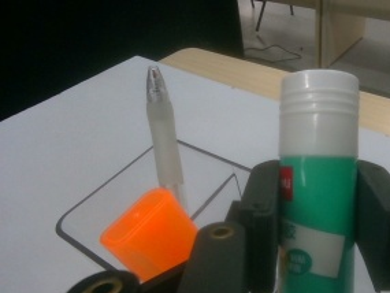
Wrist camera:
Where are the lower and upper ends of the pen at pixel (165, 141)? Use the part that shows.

(178, 213) and (152, 66)

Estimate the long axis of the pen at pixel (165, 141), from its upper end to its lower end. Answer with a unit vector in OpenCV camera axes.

(0.14, 0.98, 0.15)

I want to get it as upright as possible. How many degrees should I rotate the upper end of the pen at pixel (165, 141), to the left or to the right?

Turn it left by 15°

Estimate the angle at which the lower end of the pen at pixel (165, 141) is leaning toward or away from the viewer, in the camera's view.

Away by 7°

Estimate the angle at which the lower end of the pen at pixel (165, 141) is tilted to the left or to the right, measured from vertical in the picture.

Right by 10°

